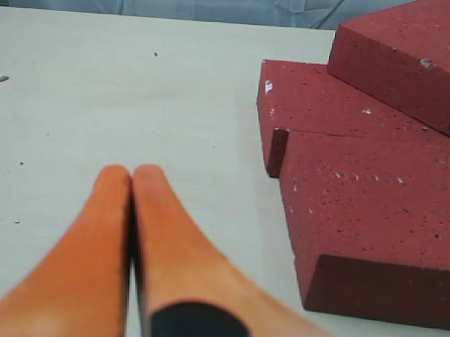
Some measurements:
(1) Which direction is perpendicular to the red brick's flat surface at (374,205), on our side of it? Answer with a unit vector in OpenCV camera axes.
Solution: x=0.12, y=-0.77, z=-0.62
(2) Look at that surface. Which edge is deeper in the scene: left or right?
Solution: right
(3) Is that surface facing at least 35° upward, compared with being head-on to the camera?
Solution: yes
